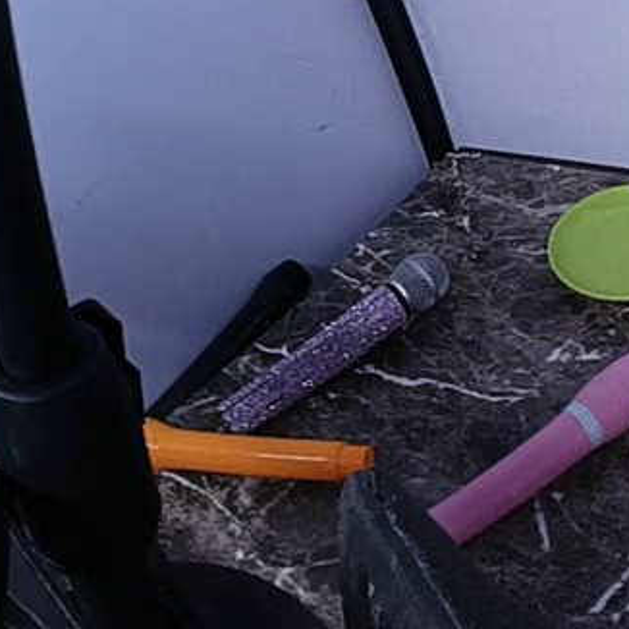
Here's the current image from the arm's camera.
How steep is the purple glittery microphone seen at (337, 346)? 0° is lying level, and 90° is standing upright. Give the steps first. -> Ends: right (443, 263); left (227, 424)
Axis, left to right (right, down, forward): (0.80, -0.58, 0.14)
Up: (-0.34, -0.71, -0.62)
Result: 3°
